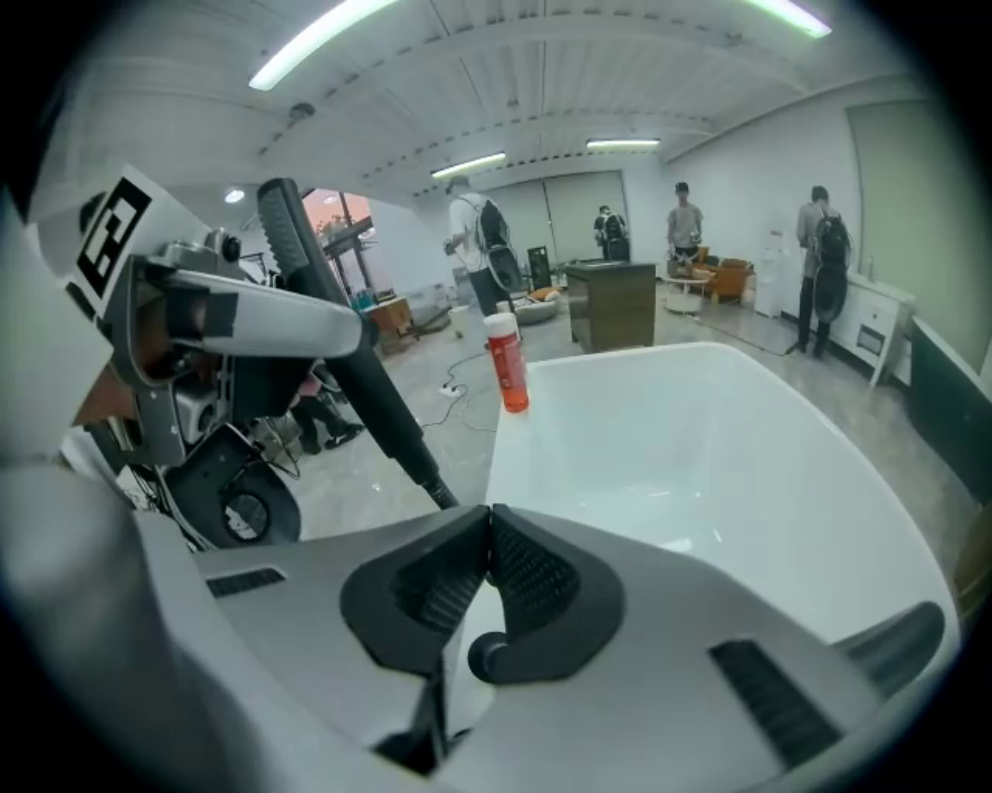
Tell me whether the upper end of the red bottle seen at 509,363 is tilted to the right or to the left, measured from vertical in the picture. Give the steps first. Ends: upper 499,313; lower 518,411
Result: to the left
